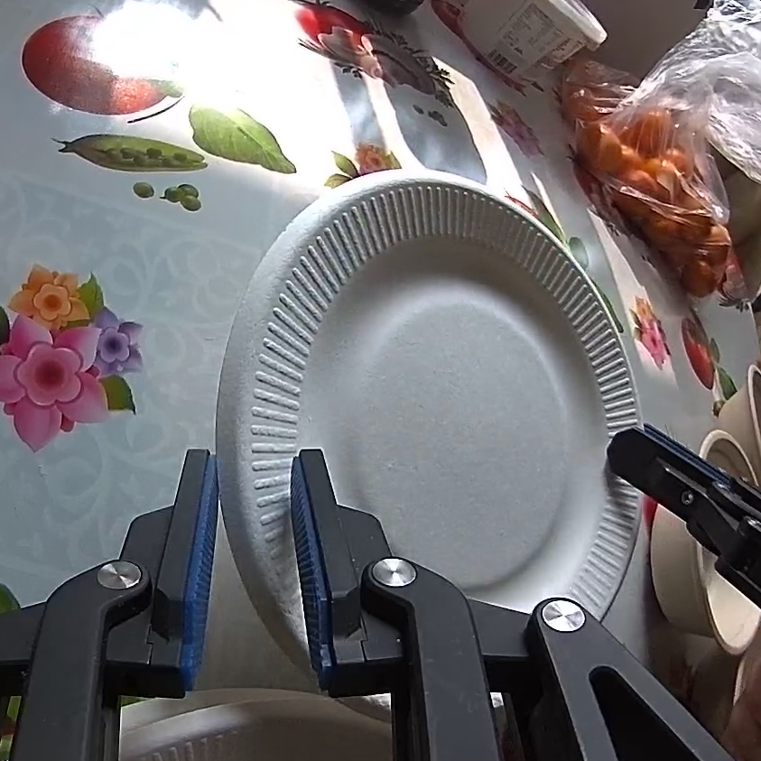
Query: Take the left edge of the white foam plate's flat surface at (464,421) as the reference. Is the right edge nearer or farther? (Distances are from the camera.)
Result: Farther
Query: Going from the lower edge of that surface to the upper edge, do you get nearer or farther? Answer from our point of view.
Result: Farther
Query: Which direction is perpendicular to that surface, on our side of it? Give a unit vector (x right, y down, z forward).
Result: [0.55, -0.26, -0.80]
